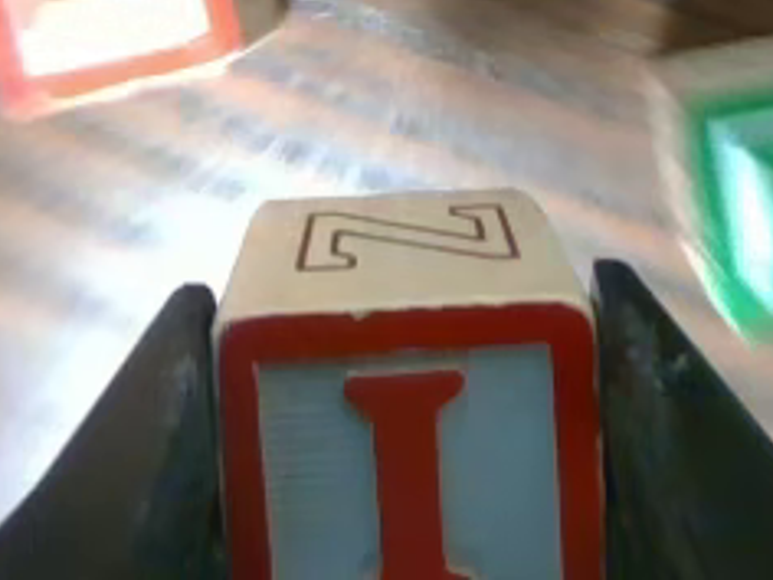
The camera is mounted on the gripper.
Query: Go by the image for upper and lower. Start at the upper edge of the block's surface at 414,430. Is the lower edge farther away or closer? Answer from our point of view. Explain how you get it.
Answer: Normal (right, down, forward): [0.03, 0.27, -0.96]
Result: Farther away
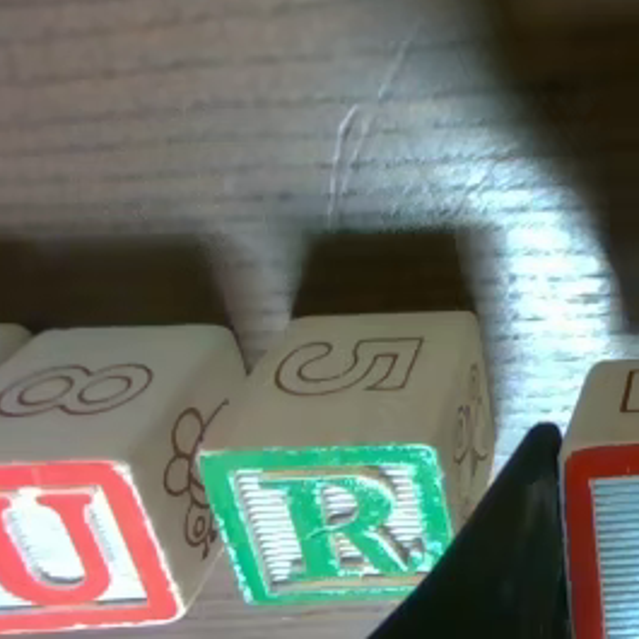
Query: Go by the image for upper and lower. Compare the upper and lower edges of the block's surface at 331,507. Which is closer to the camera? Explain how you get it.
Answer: Normal (right, down, forward): [-0.31, 0.49, -0.82]
Result: Upper
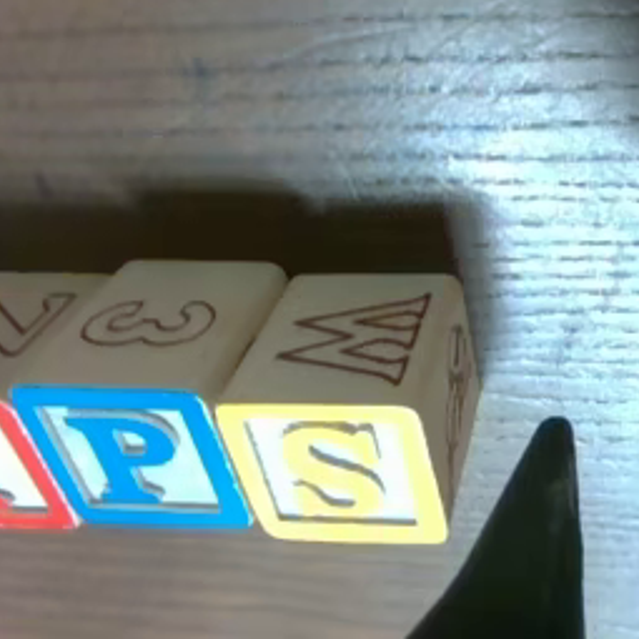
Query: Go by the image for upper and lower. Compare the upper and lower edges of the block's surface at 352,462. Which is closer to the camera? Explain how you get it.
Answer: Normal (right, down, forward): [-0.30, 0.64, -0.71]
Result: Upper
